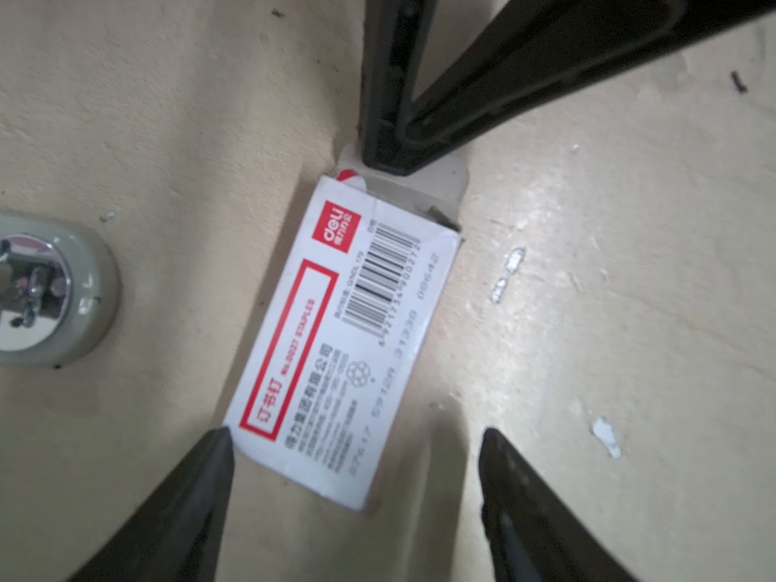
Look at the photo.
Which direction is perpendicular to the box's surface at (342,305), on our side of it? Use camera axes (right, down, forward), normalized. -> (0.14, 0.05, -0.99)
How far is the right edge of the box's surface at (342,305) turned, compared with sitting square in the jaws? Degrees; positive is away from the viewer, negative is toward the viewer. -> 2
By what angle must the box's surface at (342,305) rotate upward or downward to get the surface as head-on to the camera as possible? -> turn it upward by 5°
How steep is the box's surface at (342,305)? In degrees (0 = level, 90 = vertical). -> 2°
